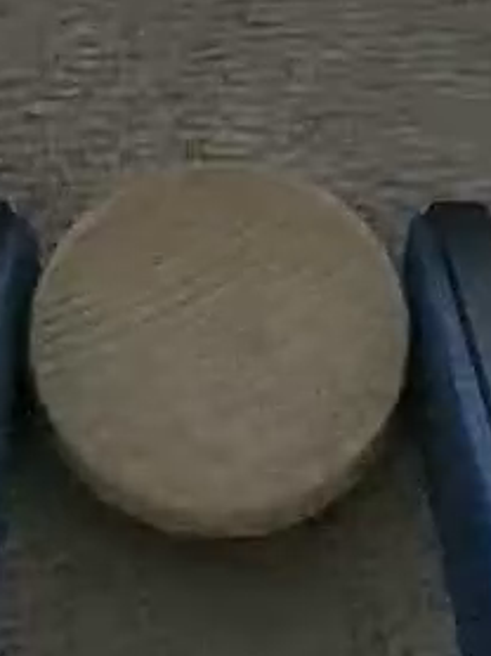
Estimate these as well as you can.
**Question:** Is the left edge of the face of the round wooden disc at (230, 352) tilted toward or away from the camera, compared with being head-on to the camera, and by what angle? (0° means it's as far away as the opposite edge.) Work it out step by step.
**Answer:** Normal (right, down, forward): [-0.02, -0.24, -0.97]
Result: Away by 2 degrees

